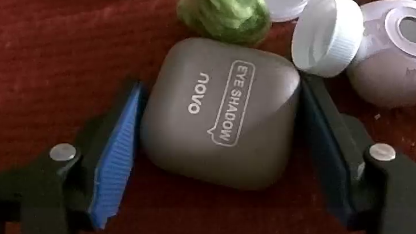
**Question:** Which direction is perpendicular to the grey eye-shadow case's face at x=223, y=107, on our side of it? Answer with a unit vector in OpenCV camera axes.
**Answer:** x=0.00, y=-0.33, z=-0.94

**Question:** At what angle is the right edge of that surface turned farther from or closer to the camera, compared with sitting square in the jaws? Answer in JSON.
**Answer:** {"direction": "farther", "degrees": 1}

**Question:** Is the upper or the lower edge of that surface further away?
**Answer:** upper

